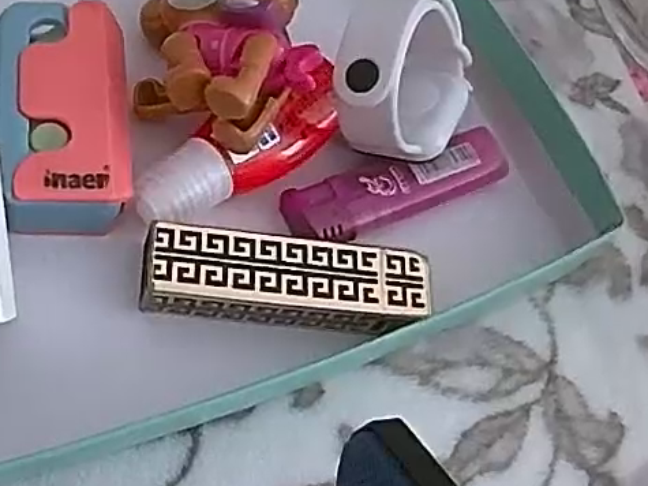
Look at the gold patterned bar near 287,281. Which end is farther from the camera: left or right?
The right end.

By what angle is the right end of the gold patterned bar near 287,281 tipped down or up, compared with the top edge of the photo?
8 deg down.

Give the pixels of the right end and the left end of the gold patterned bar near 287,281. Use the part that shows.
432,300 and 142,260

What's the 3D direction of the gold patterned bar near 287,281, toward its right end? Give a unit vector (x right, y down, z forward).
x=0.95, y=0.14, z=0.29

